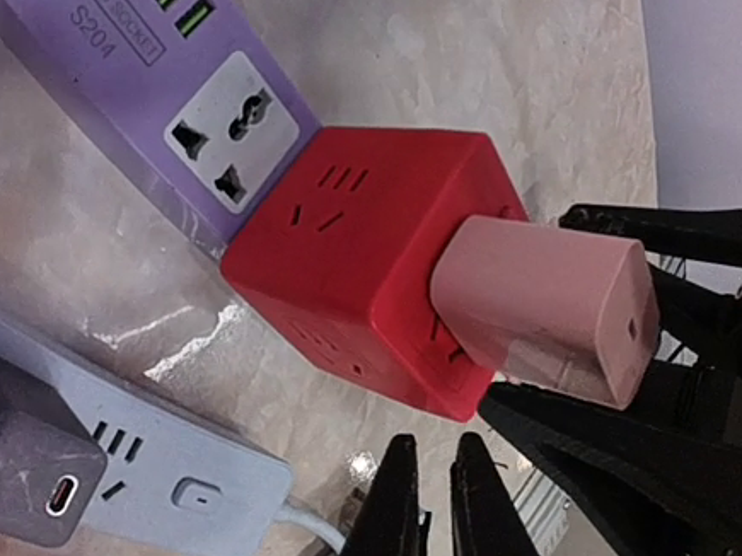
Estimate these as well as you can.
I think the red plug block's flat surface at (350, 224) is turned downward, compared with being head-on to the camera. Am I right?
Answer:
no
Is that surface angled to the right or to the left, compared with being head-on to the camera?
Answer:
left
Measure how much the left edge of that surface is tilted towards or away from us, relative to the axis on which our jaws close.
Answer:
24 deg away
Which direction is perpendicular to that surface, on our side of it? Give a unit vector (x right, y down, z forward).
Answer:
x=-0.48, y=-0.55, z=-0.69
